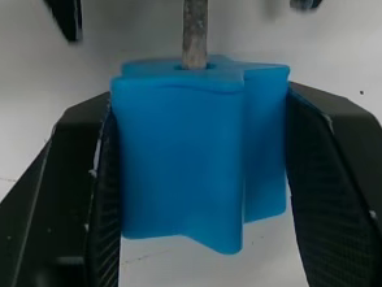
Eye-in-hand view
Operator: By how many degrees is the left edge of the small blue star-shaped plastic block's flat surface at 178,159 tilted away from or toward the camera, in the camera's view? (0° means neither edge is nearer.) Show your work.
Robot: Normal (right, down, forward): (-0.16, 0.27, -0.95)
Result: 11° away.
